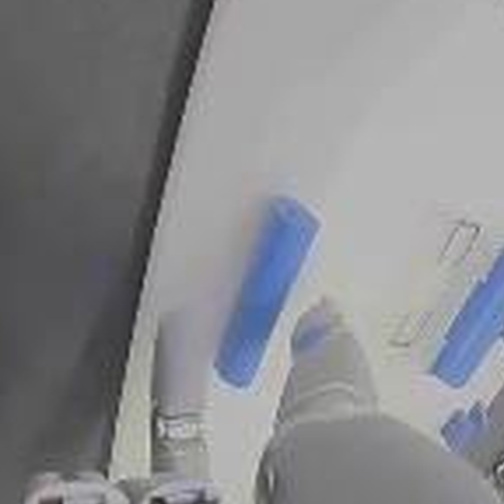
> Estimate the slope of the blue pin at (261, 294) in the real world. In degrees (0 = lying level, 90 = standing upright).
3 deg
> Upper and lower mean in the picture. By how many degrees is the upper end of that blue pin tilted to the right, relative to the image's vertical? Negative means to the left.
22
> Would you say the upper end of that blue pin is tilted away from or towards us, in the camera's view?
towards
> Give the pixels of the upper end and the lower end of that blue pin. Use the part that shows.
(298, 205) and (226, 383)
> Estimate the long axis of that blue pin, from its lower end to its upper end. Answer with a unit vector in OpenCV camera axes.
[0.37, -0.80, -0.47]
